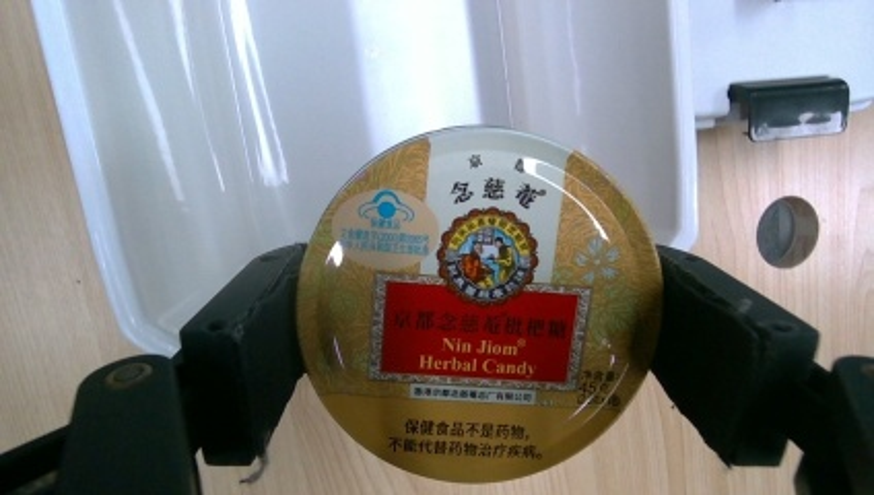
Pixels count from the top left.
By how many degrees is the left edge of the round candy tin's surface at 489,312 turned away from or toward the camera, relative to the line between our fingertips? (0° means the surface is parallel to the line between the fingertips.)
toward the camera by 1 degree
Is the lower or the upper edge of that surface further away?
the lower edge
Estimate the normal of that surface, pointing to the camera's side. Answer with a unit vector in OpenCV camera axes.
[0.03, 0.17, -0.99]
